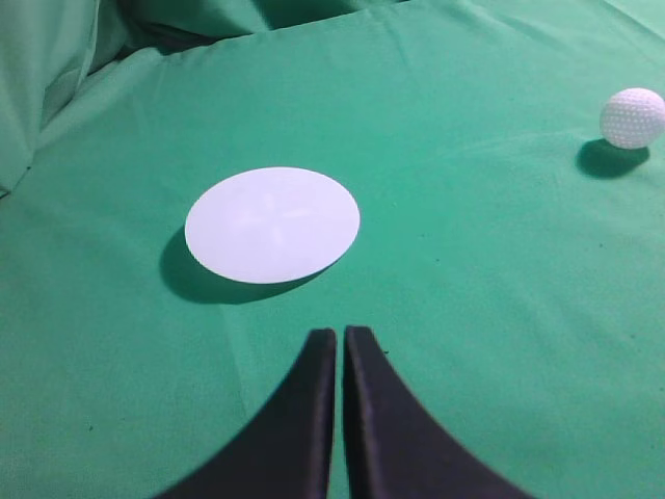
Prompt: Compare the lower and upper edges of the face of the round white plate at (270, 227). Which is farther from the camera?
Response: the upper edge

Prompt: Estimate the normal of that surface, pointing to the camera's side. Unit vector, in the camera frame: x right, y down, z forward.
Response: x=-0.06, y=-0.71, z=-0.71

